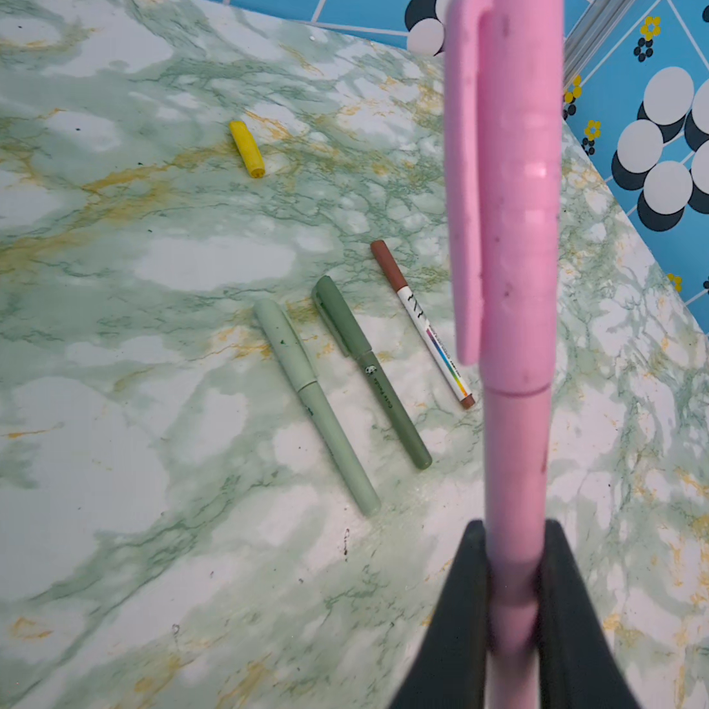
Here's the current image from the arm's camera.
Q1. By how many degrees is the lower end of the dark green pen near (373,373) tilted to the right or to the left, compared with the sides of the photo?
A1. 31° to the right

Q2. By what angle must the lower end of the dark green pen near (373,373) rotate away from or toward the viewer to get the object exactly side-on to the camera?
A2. turn it 8° away from the viewer

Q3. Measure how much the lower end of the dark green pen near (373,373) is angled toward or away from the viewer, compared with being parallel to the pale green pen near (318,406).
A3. 0°

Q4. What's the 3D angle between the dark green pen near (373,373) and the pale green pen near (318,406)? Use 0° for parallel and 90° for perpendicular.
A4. 2°

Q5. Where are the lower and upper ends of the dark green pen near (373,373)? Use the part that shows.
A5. (428,466) and (317,279)

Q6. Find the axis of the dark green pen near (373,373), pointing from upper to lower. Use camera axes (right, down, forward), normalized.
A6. (0.52, 0.84, -0.19)

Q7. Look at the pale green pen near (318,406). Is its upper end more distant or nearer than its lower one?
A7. more distant

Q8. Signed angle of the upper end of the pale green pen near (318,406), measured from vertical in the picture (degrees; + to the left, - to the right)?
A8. 28

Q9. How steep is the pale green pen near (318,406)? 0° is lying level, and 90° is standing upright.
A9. 2°

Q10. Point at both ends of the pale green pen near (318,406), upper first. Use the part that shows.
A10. (262,299) and (373,512)

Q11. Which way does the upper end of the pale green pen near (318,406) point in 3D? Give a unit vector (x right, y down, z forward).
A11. (-0.48, -0.85, 0.20)

